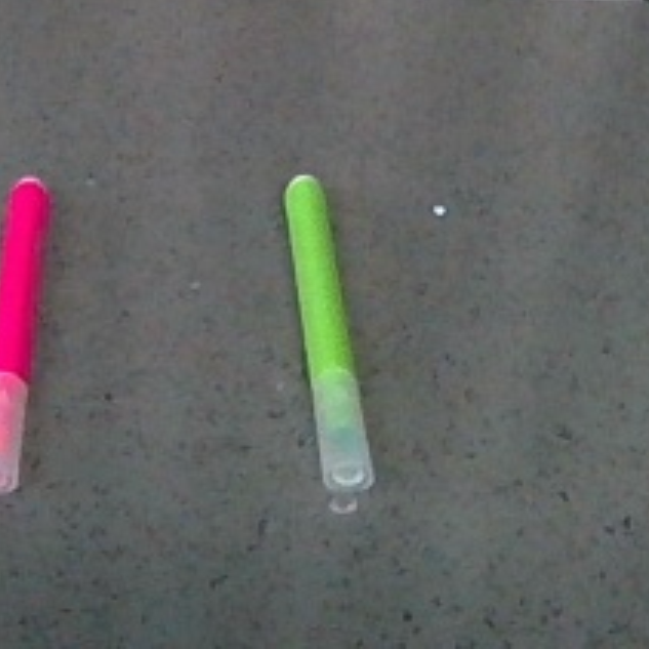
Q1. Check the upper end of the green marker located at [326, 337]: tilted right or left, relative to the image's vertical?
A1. left

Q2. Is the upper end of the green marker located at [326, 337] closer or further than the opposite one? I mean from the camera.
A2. further

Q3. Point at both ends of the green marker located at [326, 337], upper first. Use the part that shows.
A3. [301, 176] and [353, 511]

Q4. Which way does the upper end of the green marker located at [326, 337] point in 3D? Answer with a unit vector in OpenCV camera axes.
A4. (-0.10, -0.74, 0.66)

